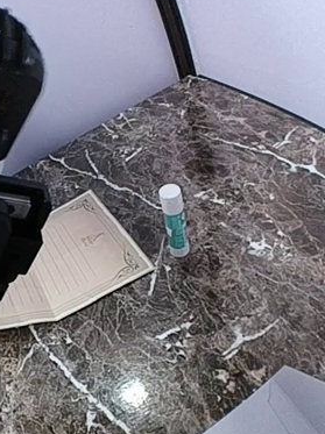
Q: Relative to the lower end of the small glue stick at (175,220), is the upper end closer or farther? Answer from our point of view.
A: Closer
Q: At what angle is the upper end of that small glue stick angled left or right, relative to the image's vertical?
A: 10 degrees left
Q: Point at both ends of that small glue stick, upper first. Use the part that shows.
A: (168,184) and (180,256)
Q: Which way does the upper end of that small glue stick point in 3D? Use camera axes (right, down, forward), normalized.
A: (-0.15, -0.75, -0.64)
